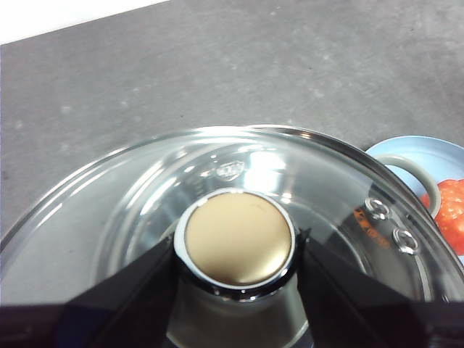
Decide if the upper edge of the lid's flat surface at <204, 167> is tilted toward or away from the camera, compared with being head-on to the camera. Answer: away from the camera
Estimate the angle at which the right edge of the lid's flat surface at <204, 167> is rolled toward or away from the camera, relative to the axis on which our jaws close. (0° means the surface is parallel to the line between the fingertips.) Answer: toward the camera by 1°
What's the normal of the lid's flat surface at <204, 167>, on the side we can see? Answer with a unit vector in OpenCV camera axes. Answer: (-0.04, -0.42, -0.91)
